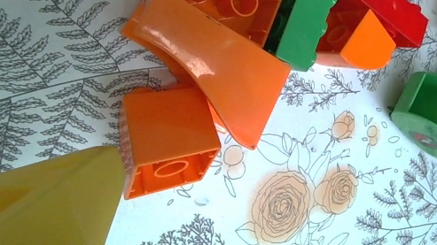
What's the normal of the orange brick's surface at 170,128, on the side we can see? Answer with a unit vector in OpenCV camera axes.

(0.26, -0.46, -0.85)

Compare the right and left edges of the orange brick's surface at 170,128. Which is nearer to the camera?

Left

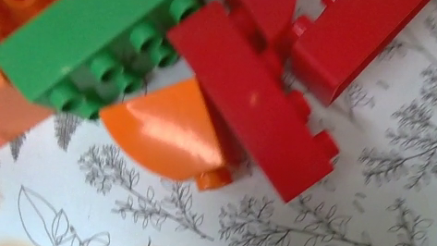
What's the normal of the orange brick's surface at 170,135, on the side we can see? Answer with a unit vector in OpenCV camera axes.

(-0.21, -0.13, -0.97)

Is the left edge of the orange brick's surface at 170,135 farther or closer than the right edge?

Farther

